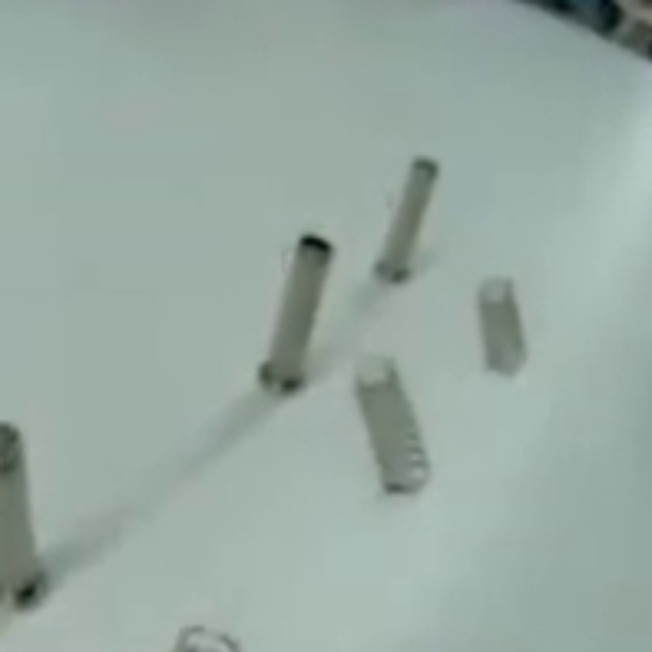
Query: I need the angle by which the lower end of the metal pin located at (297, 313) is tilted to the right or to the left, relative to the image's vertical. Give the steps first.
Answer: Ends: lower (278, 391); upper (315, 236)
Result: 13° to the left
